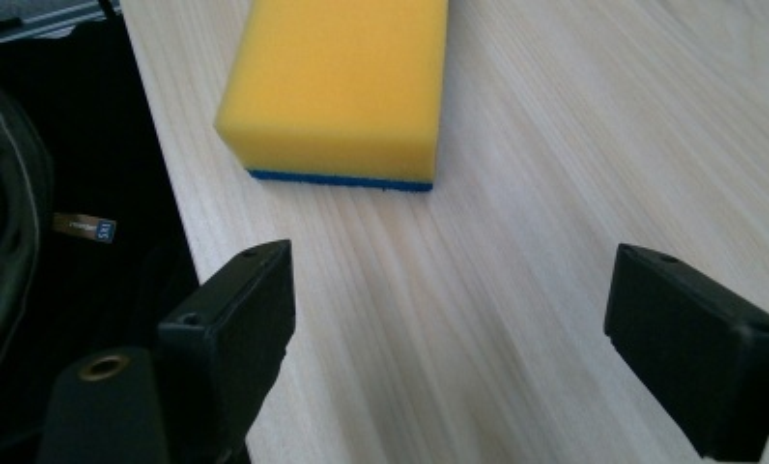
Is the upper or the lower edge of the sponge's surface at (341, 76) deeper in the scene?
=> upper
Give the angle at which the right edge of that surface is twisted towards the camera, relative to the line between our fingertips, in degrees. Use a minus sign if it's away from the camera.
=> 1
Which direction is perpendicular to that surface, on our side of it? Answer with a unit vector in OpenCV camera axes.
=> [-0.06, -0.34, -0.94]
